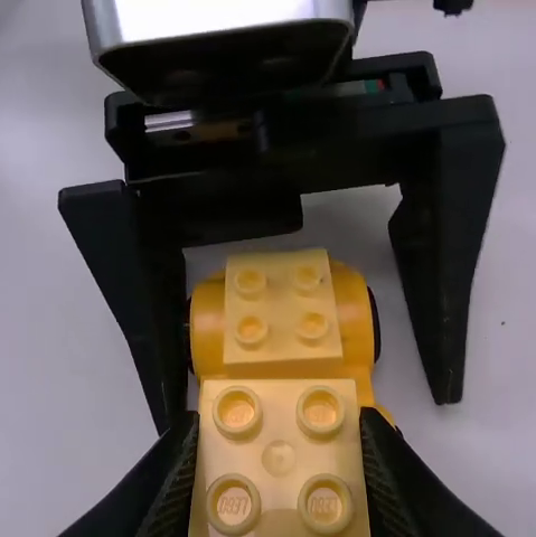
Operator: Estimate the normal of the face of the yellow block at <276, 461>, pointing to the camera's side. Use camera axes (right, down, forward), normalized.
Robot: (-0.04, -0.54, -0.84)
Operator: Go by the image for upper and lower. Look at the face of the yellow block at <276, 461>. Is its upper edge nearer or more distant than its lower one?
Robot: more distant
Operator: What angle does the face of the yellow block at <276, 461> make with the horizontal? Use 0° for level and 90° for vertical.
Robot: 6°
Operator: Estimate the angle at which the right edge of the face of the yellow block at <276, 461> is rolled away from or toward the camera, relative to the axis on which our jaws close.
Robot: 0°
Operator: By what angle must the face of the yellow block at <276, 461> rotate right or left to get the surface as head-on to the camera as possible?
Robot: turn it right by 1°
